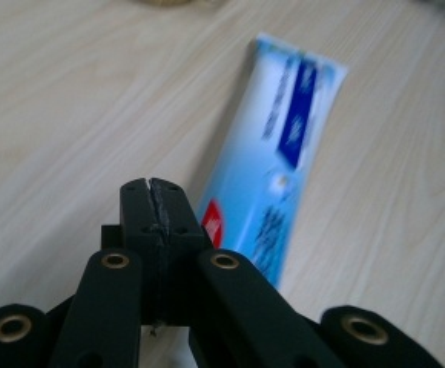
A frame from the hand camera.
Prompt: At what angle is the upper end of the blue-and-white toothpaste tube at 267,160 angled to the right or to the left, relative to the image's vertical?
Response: 19 degrees right

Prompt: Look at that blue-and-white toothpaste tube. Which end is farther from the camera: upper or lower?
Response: upper

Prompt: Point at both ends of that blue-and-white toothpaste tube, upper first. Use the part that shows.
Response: 309,39 and 230,267

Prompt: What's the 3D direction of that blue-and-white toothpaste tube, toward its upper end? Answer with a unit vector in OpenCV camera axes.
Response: [0.31, -0.78, 0.54]

